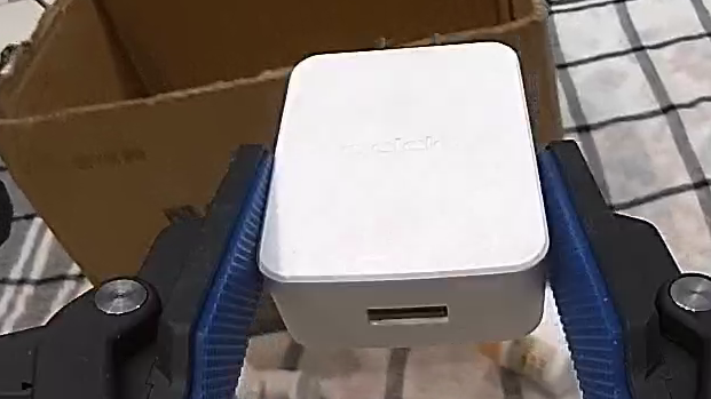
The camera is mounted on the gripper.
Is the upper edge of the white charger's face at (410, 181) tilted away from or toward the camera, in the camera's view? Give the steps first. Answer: Normal (right, down, forward): [-0.13, -0.52, -0.84]
Result: away
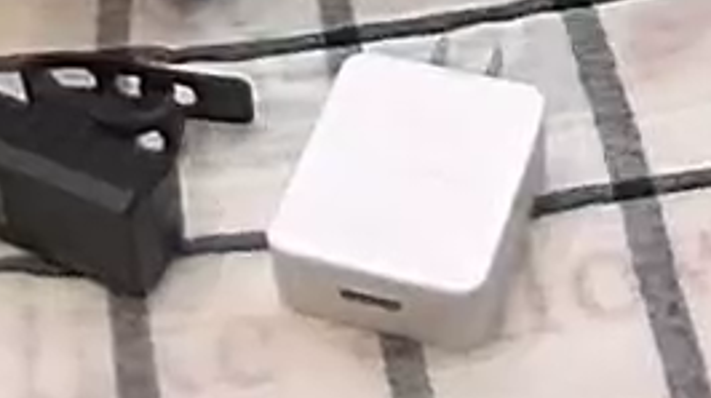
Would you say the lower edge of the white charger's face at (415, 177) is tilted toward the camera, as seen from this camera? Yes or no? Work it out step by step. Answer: Normal (right, down, forward): [-0.07, -0.58, -0.81]
Result: yes
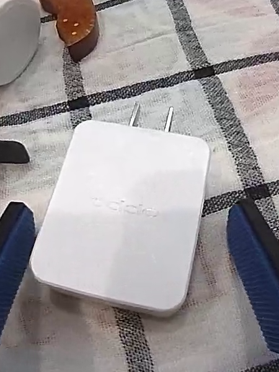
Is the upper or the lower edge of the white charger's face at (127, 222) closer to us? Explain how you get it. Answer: Normal (right, down, forward): [-0.05, -0.39, -0.92]
Result: lower
